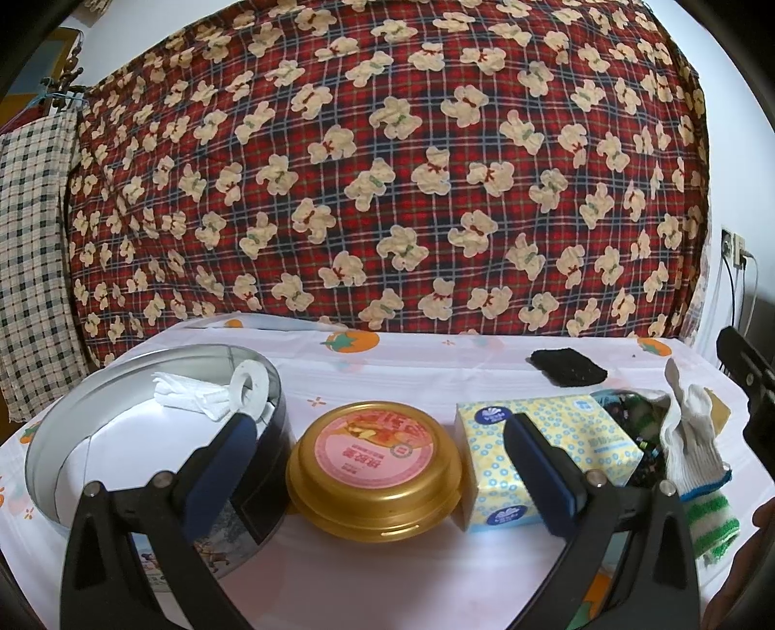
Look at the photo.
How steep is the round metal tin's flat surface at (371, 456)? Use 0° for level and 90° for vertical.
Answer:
1°
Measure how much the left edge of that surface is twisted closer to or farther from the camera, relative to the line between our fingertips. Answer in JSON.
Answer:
{"direction": "farther", "degrees": 2}
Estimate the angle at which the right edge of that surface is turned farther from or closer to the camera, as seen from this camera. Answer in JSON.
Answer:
{"direction": "closer", "degrees": 3}
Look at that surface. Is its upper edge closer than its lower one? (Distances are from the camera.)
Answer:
Nope
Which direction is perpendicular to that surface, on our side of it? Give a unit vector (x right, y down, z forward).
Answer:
[-0.01, -0.95, -0.31]
